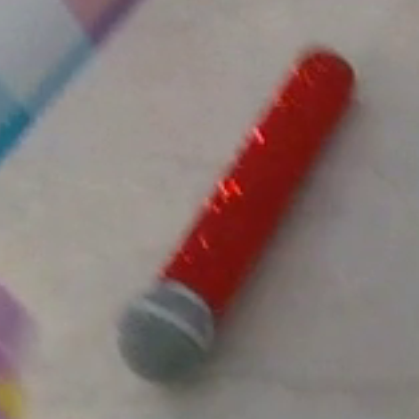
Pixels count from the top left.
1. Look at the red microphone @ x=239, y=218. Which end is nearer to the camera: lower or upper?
Lower
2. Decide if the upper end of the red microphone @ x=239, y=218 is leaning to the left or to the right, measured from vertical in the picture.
Right
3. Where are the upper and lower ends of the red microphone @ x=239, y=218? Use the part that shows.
x=337, y=55 and x=144, y=376
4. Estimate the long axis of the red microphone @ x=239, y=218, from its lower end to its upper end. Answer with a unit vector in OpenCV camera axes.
x=0.45, y=-0.72, z=0.53
